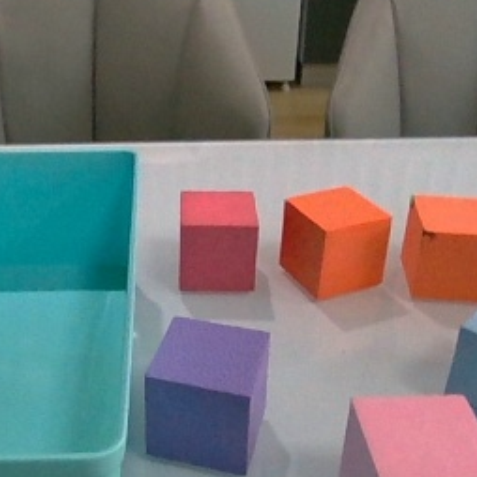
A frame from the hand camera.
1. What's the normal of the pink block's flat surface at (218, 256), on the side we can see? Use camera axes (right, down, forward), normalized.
[0.08, 0.50, -0.86]
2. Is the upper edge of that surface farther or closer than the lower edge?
closer
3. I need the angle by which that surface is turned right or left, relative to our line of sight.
right by 4 degrees
